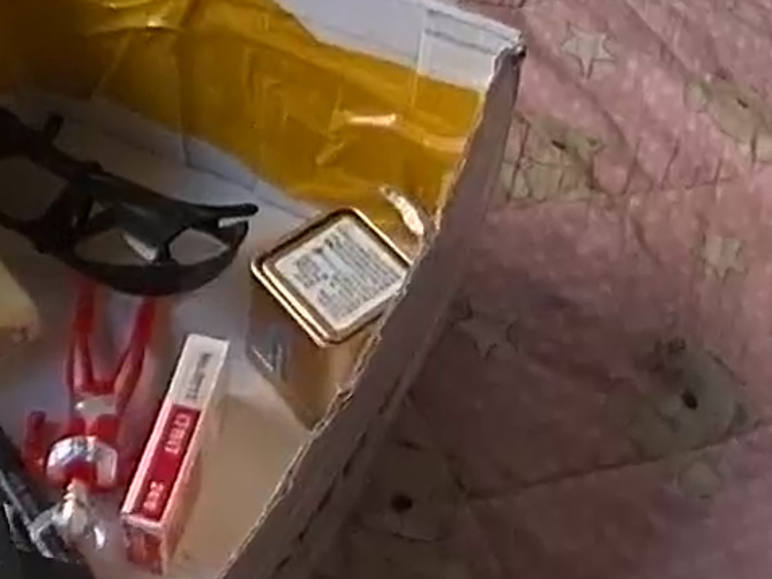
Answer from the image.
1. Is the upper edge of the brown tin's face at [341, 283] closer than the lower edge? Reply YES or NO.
NO
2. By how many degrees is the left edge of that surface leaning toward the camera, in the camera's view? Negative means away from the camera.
7
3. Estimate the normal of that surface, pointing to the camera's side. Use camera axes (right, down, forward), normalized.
[0.13, -0.60, -0.79]
